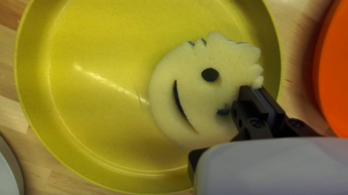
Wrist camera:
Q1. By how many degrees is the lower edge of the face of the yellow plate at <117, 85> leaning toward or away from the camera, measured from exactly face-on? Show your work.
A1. Normal (right, down, forward): x=0.06, y=0.29, z=-0.96
Result: 13° away

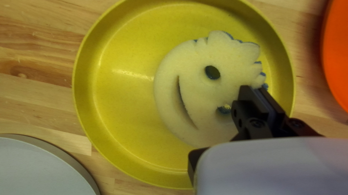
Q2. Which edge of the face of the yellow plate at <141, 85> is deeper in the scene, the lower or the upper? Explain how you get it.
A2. Normal (right, down, forward): x=-0.06, y=0.40, z=-0.91
Result: lower

